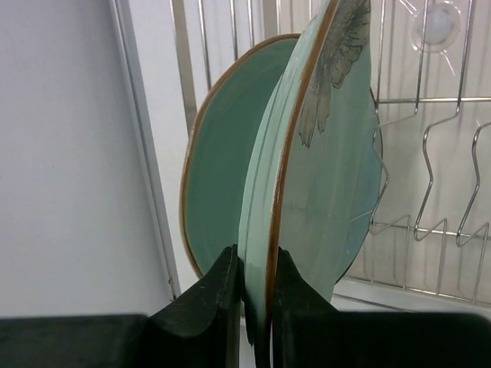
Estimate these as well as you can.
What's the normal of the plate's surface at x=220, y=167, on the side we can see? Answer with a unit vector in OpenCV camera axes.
(0.44, 0.15, -0.88)
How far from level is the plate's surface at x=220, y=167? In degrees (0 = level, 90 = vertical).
62°.
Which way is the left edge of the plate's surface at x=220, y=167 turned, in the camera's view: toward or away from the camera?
Toward.
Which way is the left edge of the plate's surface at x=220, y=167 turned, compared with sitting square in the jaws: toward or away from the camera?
Toward.
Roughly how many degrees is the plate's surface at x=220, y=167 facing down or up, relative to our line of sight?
7° down.
